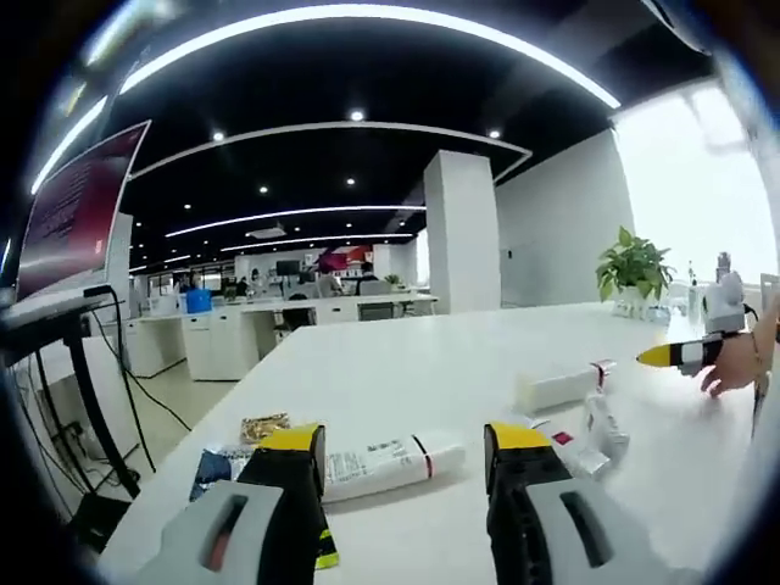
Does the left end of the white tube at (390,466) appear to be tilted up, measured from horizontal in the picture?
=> No.
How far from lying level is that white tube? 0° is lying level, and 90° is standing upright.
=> 4 degrees.
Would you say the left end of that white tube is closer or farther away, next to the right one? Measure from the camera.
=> Closer.
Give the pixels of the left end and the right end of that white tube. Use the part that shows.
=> (317,481) and (461,442)
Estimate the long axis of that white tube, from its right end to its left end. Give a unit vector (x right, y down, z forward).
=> (-0.95, 0.13, -0.28)
